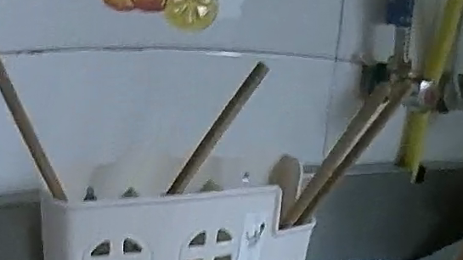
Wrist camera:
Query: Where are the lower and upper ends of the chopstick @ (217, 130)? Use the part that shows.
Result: (170, 197) and (265, 64)
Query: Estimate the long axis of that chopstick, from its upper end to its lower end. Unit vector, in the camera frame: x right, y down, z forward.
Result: (-0.58, 0.81, 0.07)
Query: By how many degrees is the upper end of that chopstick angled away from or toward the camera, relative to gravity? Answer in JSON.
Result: {"direction": "away", "degrees": 6}
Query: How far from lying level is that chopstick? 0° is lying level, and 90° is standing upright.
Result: 59°
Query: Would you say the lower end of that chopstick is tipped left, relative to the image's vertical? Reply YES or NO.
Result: YES
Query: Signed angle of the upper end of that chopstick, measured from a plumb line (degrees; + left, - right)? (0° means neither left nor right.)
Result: -31
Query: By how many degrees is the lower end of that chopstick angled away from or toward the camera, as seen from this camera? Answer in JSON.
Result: {"direction": "away", "degrees": 5}
